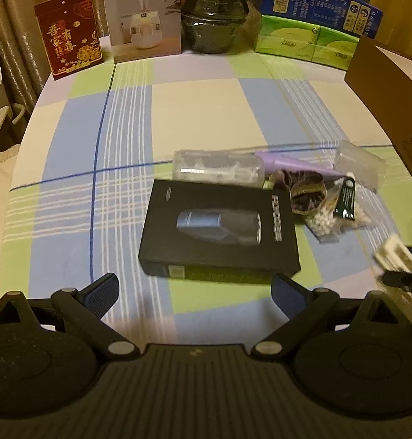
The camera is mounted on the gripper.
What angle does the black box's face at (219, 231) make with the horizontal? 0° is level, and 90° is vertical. 1°
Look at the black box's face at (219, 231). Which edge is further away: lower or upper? upper
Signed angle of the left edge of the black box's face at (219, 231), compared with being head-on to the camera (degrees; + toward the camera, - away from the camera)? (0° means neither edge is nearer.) 6
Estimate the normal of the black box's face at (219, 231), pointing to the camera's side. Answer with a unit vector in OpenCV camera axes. x=0.05, y=-0.47, z=-0.88
